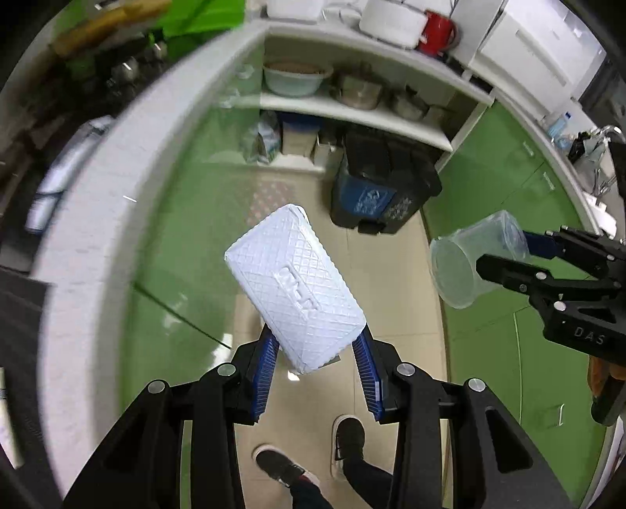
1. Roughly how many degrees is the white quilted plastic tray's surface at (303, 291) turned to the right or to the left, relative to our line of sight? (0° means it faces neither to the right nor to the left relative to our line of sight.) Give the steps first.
Normal (right, down, forward): (0.04, -0.12, -0.99)
Result: 0 degrees
